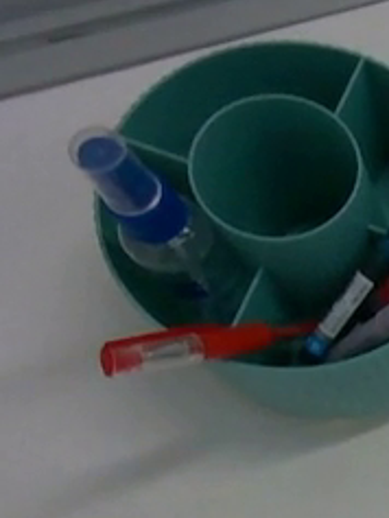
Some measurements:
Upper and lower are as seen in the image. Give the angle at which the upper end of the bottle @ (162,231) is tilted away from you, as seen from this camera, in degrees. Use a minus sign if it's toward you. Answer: -46
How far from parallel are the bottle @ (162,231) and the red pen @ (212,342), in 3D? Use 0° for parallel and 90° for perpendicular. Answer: 45 deg
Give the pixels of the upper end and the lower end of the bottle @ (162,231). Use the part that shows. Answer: (78,132) and (235,317)
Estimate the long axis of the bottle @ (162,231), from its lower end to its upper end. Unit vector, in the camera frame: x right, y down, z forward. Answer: x=-0.40, y=-0.55, z=-0.73
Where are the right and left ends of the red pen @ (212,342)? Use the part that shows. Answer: (315,327) and (99,358)
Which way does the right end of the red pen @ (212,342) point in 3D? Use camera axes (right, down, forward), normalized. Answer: x=0.79, y=-0.10, z=0.61
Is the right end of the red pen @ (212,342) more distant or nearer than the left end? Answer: more distant
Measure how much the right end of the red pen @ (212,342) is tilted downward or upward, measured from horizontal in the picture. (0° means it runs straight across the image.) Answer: 8 deg upward
